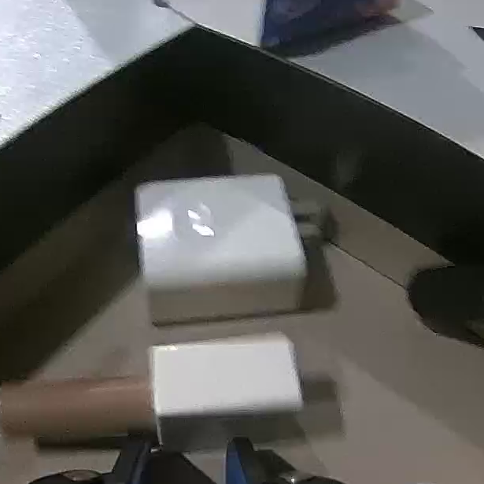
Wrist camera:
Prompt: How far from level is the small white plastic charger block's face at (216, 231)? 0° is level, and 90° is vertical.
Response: 1 degree

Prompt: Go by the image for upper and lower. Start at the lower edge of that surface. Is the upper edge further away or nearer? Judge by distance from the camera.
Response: Further away

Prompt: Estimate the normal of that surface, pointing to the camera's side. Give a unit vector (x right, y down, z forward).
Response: x=0.07, y=-0.65, z=-0.76

